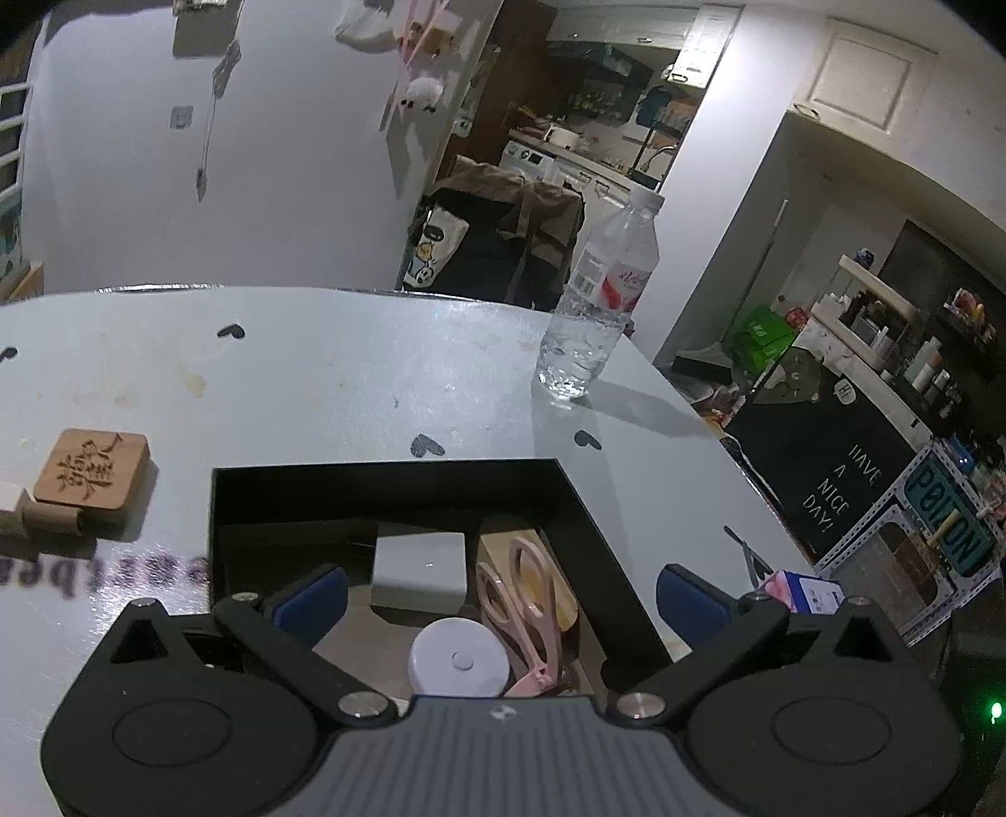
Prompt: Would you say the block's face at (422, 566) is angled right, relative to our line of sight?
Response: yes

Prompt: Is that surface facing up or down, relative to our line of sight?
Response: up

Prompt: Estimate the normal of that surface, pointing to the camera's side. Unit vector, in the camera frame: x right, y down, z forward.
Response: x=0.34, y=-0.77, z=-0.54

